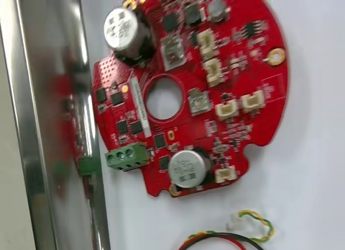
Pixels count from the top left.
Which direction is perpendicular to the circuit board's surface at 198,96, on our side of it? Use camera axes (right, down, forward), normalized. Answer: [-0.30, -0.09, -0.95]
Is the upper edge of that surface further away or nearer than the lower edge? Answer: Further away
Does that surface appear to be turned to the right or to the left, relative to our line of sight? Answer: Left
